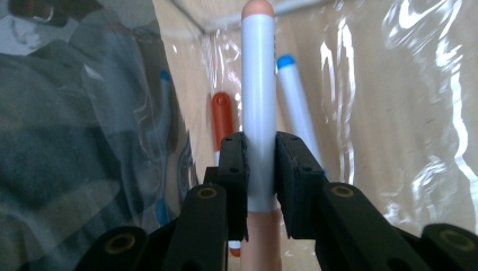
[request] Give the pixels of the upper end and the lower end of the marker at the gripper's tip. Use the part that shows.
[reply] (255, 0) and (265, 270)
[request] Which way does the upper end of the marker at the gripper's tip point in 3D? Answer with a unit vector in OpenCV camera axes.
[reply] x=-0.03, y=-1.00, z=0.04
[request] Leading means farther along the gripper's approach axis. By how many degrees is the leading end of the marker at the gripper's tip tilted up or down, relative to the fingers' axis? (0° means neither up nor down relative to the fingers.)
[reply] 69 deg up
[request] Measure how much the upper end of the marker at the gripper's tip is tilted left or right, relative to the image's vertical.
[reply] 2 deg left
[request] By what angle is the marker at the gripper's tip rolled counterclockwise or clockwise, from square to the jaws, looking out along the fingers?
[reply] 2 deg counterclockwise
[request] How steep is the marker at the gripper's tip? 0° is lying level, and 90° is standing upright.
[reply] 6 deg
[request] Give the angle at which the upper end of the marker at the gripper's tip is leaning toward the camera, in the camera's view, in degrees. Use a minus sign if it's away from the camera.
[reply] -3
